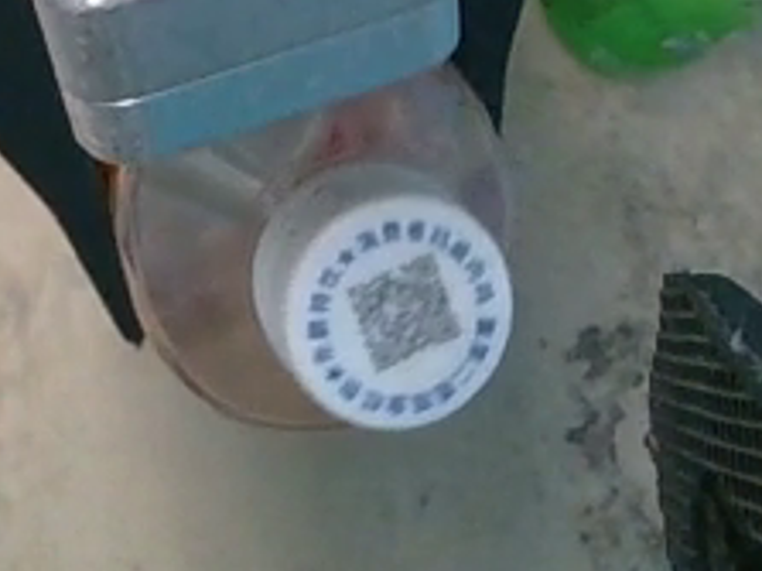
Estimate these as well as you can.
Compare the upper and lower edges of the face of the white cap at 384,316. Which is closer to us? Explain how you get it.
Normal (right, down, forward): (0.27, 0.28, -0.92)
Result: Upper

